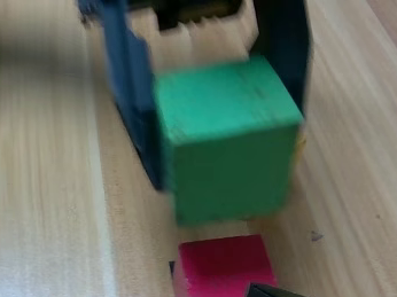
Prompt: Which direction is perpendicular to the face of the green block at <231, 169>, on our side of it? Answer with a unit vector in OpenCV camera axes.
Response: [0.23, 0.56, -0.80]

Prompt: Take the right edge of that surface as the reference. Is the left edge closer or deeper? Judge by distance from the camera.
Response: closer

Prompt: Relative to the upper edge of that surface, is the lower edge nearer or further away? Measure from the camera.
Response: further away

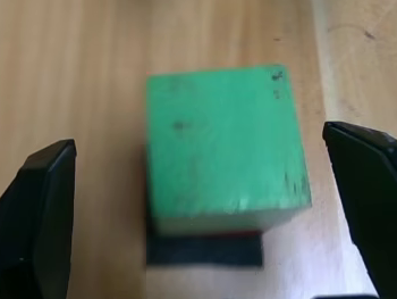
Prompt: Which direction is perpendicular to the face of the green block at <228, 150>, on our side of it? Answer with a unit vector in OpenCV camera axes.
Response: [0.01, -0.27, -0.96]

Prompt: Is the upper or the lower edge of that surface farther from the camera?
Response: upper

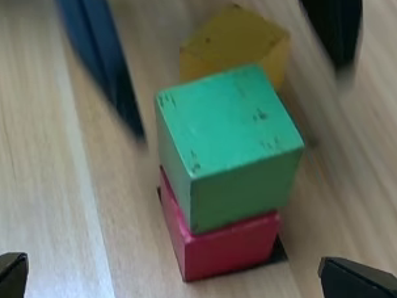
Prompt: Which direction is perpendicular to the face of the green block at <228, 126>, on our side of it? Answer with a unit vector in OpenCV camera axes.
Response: [0.03, -0.62, -0.78]

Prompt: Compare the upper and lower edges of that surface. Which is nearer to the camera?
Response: lower

